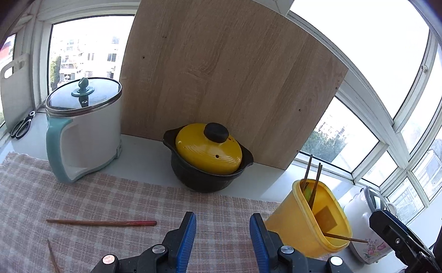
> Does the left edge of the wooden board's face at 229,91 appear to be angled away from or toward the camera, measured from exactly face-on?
toward the camera
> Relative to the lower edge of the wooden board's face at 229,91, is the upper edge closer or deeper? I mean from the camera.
closer
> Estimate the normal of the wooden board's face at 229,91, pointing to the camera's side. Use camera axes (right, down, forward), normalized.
[0.13, 0.50, -0.86]
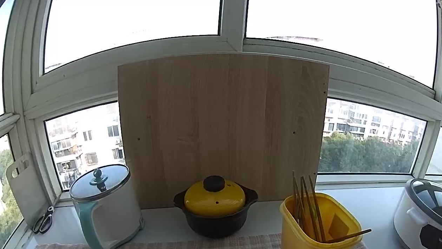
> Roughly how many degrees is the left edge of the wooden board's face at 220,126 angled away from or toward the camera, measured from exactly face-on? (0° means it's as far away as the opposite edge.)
toward the camera by 2°
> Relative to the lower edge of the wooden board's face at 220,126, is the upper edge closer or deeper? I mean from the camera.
closer
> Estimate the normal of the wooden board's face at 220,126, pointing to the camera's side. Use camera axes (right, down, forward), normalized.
[0.04, 0.16, -0.99]
